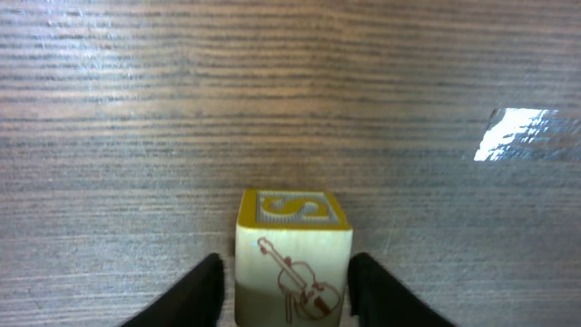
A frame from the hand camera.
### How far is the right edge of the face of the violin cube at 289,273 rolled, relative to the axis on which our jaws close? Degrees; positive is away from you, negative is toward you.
2

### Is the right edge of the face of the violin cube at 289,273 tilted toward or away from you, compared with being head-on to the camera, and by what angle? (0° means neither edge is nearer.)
2° away from me

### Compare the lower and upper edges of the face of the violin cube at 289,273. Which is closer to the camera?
the upper edge

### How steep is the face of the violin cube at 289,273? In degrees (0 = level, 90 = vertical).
6°

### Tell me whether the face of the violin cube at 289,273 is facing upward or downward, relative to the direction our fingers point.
upward

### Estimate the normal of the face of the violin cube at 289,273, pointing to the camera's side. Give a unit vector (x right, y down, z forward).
(0.03, 0.16, -0.99)

